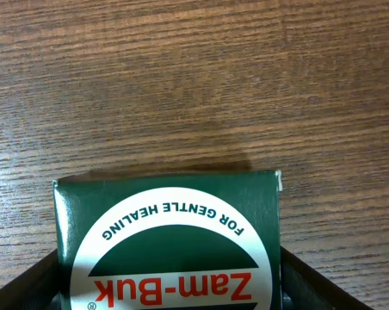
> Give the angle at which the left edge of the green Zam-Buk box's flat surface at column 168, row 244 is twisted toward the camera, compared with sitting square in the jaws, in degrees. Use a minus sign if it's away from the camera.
3
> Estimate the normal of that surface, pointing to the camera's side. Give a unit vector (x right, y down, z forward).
(0.10, -0.01, -1.00)
